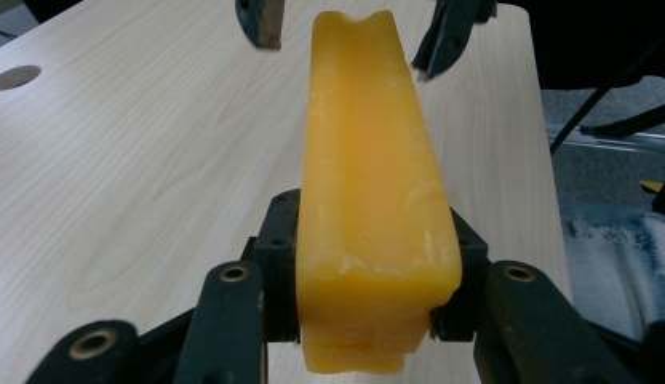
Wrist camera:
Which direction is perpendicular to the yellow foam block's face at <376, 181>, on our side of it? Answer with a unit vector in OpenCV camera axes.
(0.09, -0.65, -0.75)

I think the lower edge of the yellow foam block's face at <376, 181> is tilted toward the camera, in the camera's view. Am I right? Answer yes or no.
yes

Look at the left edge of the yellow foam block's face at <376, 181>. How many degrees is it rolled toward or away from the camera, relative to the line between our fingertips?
4° toward

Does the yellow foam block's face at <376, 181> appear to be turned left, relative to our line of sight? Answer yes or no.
no

